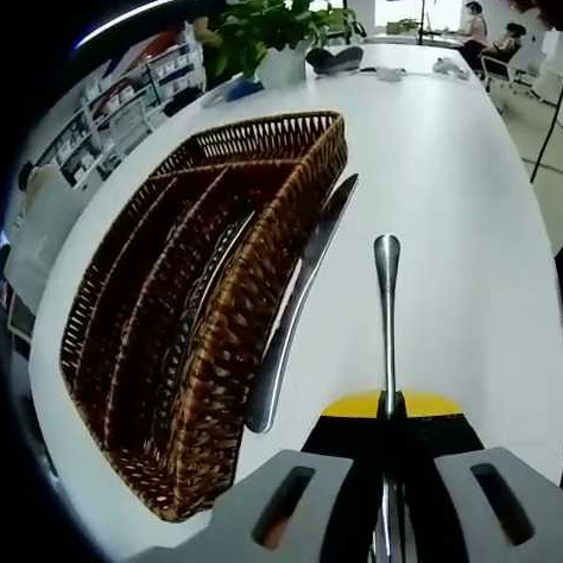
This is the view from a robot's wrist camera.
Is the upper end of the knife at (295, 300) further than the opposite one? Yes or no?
Yes.
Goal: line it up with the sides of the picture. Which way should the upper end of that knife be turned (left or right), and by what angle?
Turn it 21° left.
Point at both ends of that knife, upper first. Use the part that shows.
(352, 172) and (254, 432)
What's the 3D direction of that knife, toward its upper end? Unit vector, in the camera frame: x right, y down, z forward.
(0.37, -0.84, 0.38)
